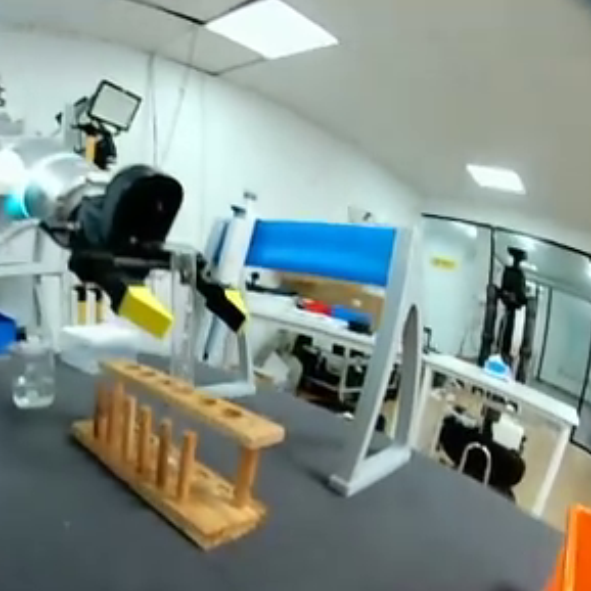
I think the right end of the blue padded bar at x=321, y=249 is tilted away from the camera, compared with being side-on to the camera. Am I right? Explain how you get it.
Ends: right x=394, y=264; left x=246, y=241
Axis, left to right (right, down, forward): (0.77, 0.15, -0.62)
Result: No
